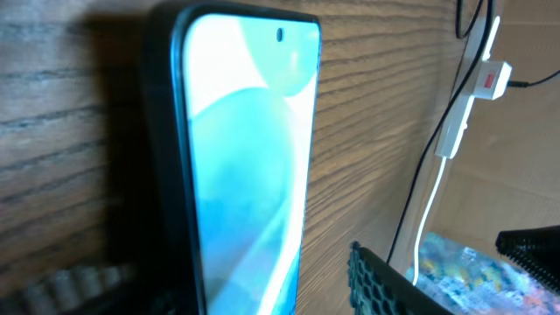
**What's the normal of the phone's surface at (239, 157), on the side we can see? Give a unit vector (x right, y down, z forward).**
[0.82, 0.26, -0.51]

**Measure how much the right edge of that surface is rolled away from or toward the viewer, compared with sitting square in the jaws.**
56 degrees away

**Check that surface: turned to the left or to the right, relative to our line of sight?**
right

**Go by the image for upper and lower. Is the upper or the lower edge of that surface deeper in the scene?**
lower

